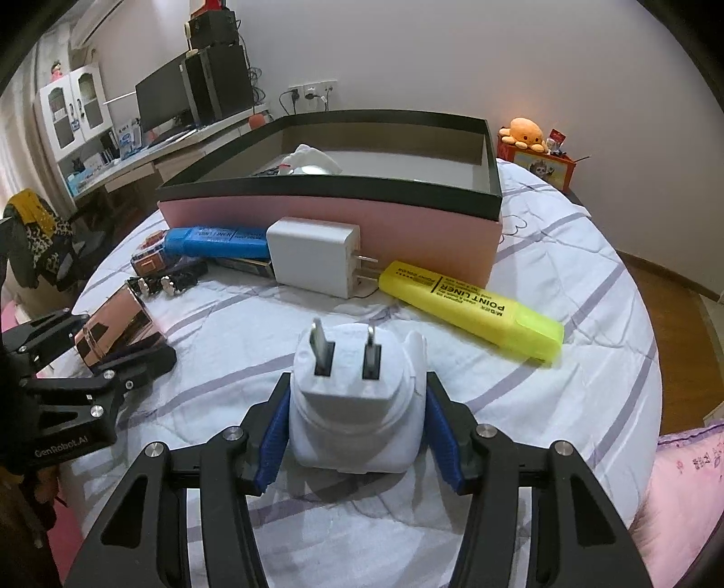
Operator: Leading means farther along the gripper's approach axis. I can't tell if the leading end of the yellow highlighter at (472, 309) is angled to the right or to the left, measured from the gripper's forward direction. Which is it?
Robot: Left.
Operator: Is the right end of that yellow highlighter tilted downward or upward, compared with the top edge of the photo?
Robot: Down.
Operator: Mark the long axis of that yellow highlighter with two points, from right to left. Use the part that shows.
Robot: (561, 348) and (381, 272)
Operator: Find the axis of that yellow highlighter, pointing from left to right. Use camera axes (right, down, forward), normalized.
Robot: (0.81, 0.35, -0.47)
